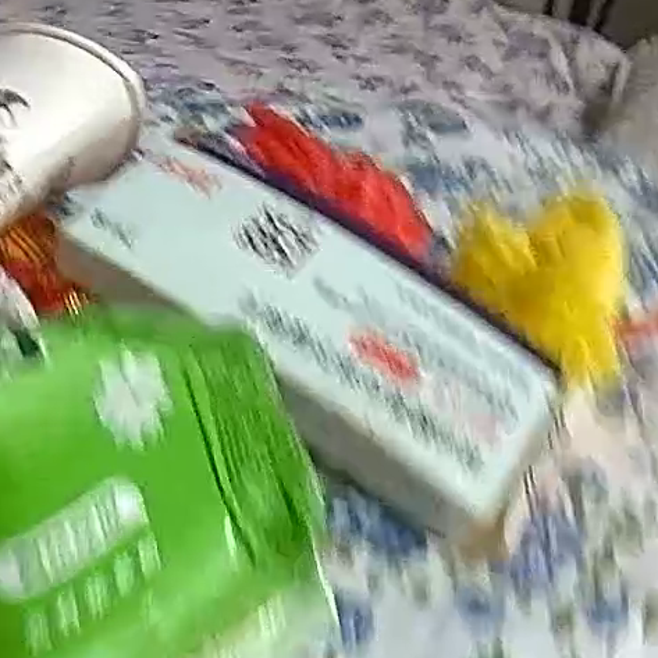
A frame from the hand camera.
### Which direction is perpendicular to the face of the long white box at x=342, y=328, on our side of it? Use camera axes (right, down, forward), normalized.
x=0.22, y=-0.53, z=-0.82

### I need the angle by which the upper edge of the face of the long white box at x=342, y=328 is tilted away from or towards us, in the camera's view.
away by 33°

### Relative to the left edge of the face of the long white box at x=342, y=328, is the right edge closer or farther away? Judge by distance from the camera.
farther away

